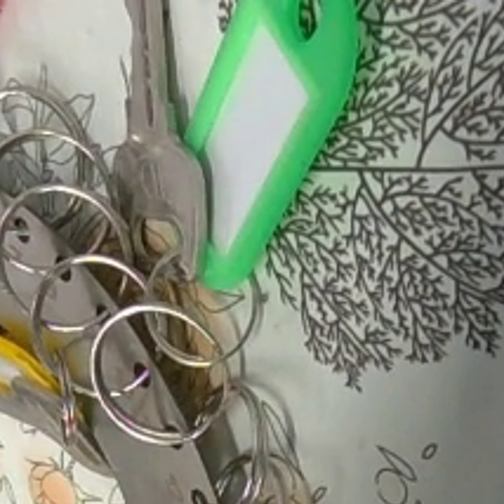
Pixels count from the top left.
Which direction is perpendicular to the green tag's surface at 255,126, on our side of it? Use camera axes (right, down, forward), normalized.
[-0.79, 0.13, -0.59]

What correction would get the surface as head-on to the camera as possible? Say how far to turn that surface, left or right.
Turn it right by 53 degrees.

